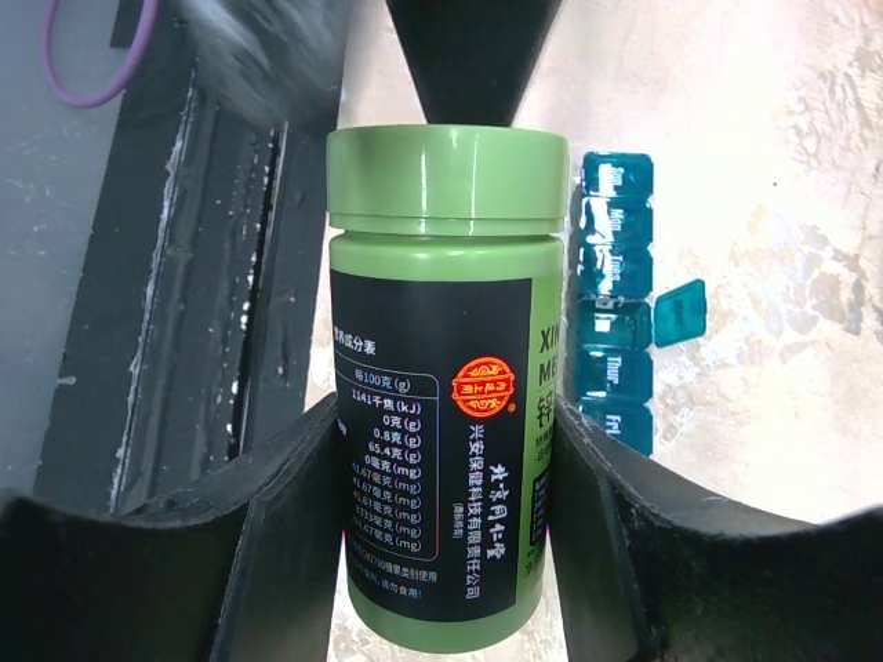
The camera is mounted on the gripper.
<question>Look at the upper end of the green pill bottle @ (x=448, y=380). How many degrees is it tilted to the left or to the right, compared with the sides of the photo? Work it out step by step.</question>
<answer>Ends: upper (x=450, y=125); lower (x=446, y=653)
Result: 0 degrees</answer>
